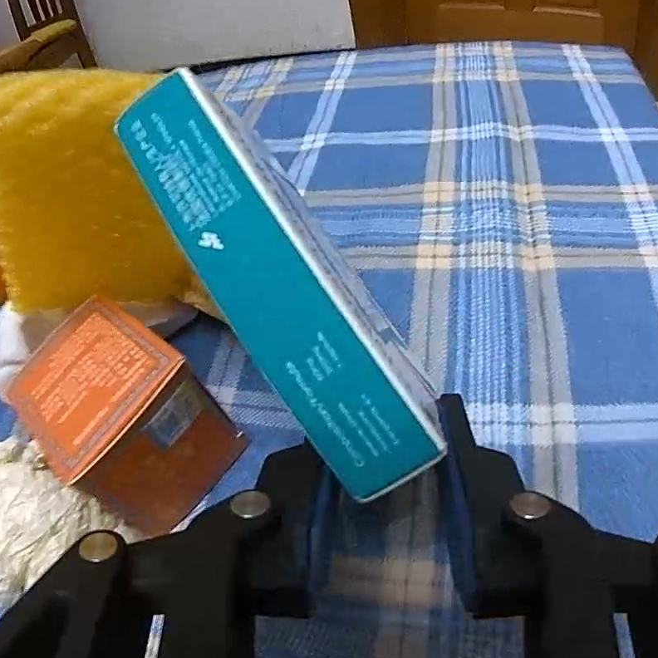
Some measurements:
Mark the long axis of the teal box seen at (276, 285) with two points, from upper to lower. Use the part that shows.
(154, 84) and (411, 479)

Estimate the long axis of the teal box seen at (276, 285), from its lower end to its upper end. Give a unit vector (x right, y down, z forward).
(-0.56, -0.83, 0.00)

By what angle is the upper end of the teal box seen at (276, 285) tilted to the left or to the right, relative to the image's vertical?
33 degrees left

